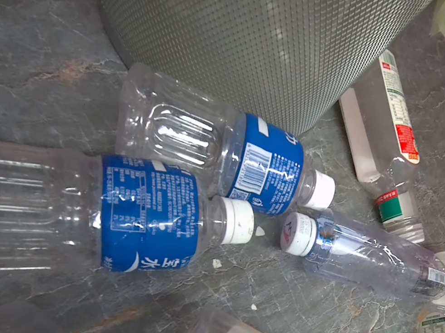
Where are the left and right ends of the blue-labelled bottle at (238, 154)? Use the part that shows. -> (120, 94) and (330, 202)
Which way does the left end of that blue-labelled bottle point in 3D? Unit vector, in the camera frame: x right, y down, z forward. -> [-0.91, -0.38, -0.19]
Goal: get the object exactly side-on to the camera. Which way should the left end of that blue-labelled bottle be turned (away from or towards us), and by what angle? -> Turn it away from us by 14°
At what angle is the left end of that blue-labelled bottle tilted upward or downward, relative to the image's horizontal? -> Up by 27°
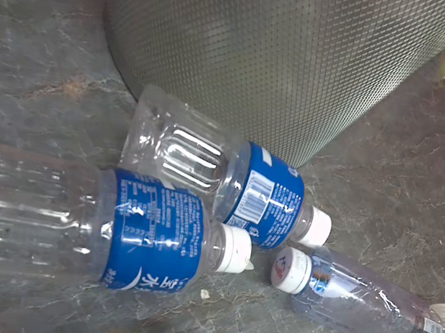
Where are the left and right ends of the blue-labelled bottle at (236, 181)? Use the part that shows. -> (133, 112) and (325, 241)
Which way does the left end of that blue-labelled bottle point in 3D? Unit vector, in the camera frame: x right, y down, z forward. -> [-0.83, -0.50, -0.24]
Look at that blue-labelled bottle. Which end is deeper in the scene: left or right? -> Right
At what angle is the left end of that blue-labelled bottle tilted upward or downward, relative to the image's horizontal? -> Up by 34°
